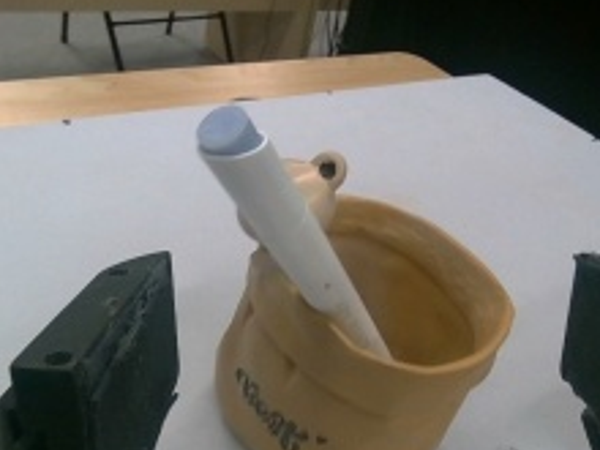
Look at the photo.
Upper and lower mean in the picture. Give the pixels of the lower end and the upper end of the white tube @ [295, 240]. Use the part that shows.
[380, 361] and [208, 115]

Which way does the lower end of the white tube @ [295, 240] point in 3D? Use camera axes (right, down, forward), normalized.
[0.37, 0.56, 0.74]

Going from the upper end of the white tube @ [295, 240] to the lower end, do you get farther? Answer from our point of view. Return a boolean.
True

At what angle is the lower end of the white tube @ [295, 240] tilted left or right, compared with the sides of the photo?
35° right

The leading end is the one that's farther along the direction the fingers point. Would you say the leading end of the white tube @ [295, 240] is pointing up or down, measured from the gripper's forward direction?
Down

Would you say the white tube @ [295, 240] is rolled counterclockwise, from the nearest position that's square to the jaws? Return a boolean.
True

